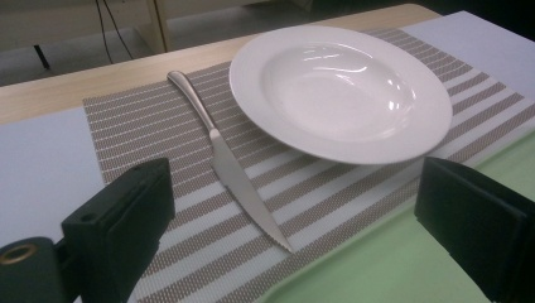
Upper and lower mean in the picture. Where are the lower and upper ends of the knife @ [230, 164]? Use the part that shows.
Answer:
[282, 258] and [176, 68]
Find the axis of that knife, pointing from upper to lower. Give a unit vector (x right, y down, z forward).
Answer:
[0.48, 0.70, -0.53]
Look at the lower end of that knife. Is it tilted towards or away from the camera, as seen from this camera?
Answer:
Towards the camera.
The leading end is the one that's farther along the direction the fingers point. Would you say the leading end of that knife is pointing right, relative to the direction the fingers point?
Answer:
No.
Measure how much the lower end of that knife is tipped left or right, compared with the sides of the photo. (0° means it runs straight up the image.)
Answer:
Right by 29 deg.
